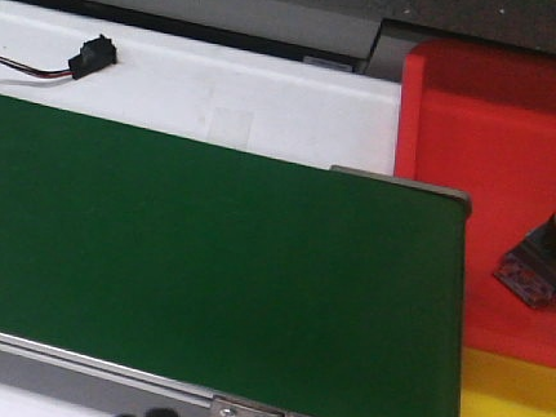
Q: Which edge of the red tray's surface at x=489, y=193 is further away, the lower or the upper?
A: The upper edge
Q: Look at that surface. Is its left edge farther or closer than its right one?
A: Closer
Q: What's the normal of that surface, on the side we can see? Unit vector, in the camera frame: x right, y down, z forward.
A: x=0.20, y=-0.61, z=-0.76
